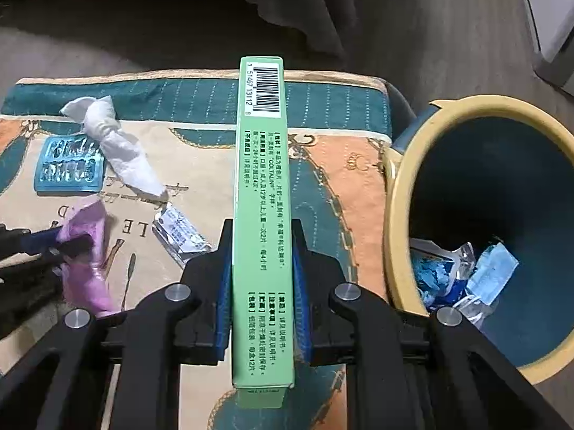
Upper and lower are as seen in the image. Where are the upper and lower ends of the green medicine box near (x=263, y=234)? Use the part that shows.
(x=261, y=57) and (x=264, y=408)
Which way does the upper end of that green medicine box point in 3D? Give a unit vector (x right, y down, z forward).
x=-0.04, y=-0.95, z=0.32
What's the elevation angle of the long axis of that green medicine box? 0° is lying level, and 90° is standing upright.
2 degrees.
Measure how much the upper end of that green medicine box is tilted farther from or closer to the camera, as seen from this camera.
21 degrees farther.
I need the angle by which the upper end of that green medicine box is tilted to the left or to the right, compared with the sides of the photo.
0 degrees.
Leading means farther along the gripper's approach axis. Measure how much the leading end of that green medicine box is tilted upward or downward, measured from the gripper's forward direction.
45 degrees up.
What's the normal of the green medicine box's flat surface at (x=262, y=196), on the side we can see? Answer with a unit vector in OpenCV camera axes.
x=0.14, y=-0.34, z=-0.93
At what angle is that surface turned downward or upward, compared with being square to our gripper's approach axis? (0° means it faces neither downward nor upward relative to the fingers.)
45 degrees up.
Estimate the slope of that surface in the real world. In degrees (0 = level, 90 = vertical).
11 degrees.
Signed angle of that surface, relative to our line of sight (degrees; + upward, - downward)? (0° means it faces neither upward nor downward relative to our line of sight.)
23
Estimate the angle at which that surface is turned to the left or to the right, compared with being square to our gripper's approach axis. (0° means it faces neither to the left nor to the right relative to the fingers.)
6 degrees right.
